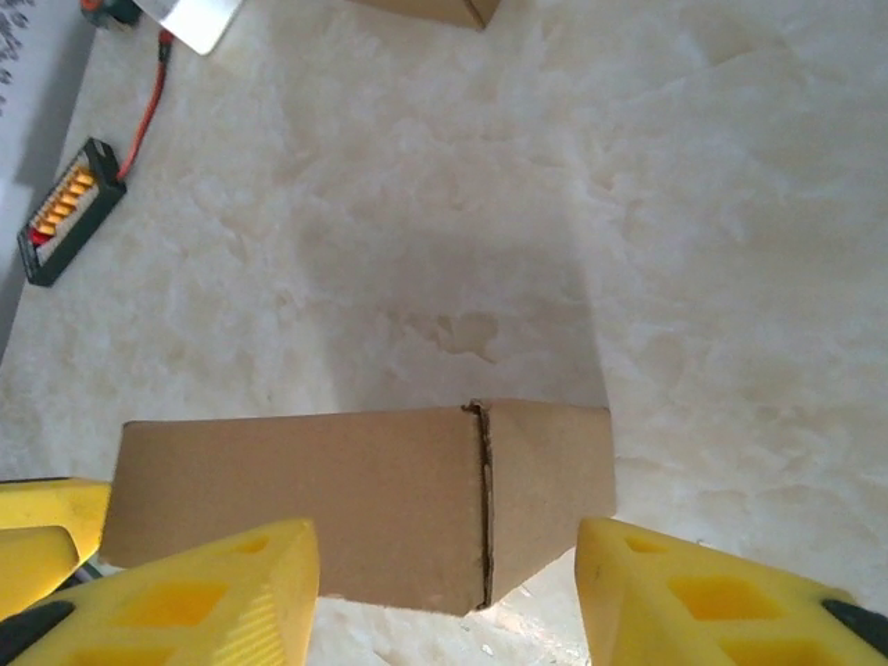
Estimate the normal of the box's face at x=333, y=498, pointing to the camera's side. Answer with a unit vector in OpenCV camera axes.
(-0.47, -0.25, -0.85)
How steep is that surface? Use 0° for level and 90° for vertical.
7°.
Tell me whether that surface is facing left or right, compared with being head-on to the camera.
Left.
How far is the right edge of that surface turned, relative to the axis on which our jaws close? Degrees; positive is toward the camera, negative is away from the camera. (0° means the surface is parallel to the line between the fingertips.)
28
